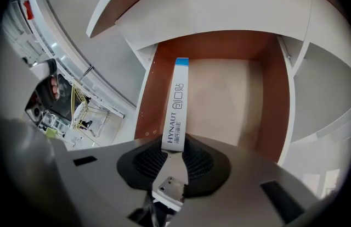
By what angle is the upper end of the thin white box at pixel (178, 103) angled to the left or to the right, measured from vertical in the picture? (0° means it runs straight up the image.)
Right by 6 degrees

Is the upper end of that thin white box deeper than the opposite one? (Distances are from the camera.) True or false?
True

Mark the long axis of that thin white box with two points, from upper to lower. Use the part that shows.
(182, 57) and (173, 151)

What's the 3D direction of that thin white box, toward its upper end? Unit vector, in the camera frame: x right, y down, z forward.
[0.10, -0.94, 0.34]

